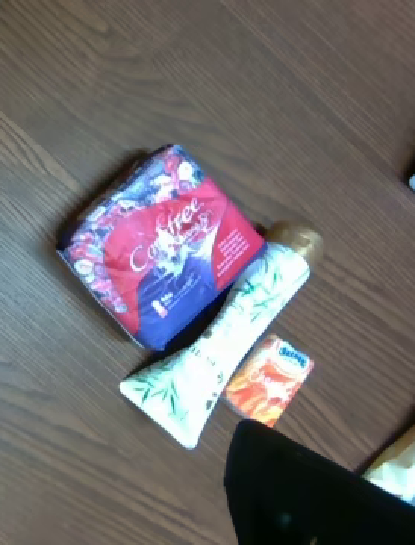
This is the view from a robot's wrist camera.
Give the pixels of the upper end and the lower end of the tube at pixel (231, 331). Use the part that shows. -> (314, 230) and (155, 422)
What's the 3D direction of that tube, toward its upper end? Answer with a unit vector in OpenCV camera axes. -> [0.57, -0.75, 0.34]
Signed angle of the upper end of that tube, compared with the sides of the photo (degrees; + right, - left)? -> 40
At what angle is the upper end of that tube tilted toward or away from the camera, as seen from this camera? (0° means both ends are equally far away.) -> 17 deg away
